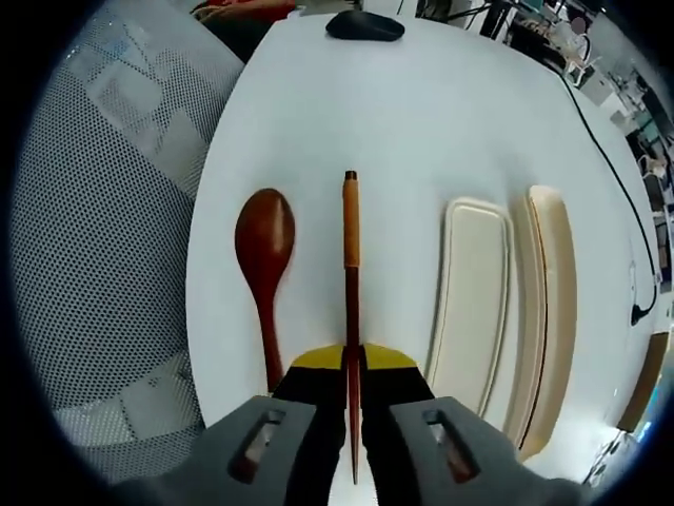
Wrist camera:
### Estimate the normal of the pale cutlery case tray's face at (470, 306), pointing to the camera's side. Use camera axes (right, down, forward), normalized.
[-0.06, -0.18, -0.98]

